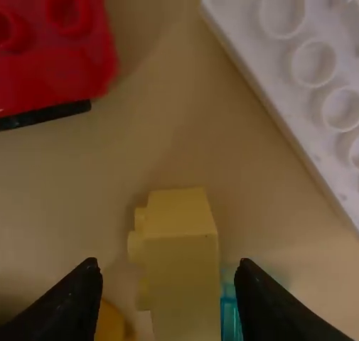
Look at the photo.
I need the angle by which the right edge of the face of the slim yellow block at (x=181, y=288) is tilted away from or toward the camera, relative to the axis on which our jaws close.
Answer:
toward by 2°
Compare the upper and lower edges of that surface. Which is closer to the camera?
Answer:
upper
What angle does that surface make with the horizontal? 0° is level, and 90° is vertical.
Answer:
2°
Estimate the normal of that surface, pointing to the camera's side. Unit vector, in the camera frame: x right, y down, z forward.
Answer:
(0.01, 0.25, -0.97)
